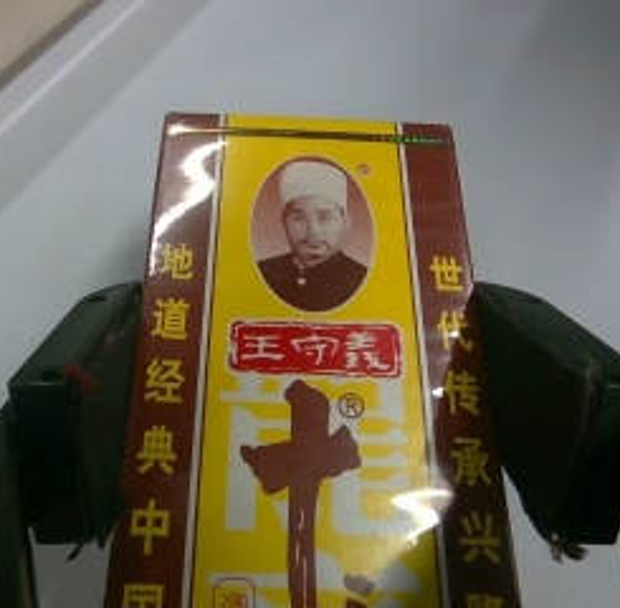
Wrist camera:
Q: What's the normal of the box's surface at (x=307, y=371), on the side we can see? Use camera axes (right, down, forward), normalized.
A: (0.14, -0.41, -0.90)
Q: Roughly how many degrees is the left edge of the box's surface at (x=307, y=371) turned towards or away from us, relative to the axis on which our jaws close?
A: 3° towards.
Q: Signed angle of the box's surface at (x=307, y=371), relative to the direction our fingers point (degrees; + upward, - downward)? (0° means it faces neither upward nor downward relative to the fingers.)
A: 42
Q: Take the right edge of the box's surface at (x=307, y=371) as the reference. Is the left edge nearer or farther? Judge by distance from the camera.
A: Nearer.
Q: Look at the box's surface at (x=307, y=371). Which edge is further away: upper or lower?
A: Upper.
